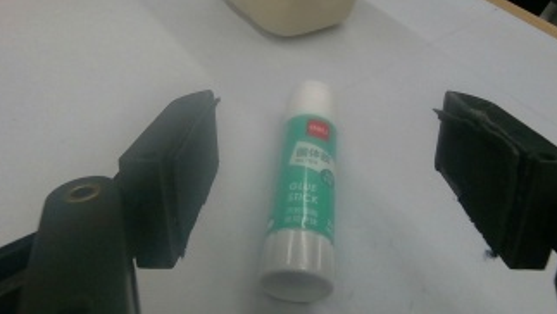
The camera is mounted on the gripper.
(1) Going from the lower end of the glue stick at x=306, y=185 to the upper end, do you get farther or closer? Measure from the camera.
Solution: farther
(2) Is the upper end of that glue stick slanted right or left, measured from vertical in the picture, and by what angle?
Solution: 5 deg right
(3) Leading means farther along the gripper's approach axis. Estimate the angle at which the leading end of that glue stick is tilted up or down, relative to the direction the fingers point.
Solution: 28 deg up
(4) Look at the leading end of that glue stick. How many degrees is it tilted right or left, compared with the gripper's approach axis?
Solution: 6 deg right
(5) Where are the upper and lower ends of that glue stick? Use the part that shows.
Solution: x=314, y=81 and x=296, y=301
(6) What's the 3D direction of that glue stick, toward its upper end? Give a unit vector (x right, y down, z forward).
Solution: x=0.12, y=-0.80, z=0.59
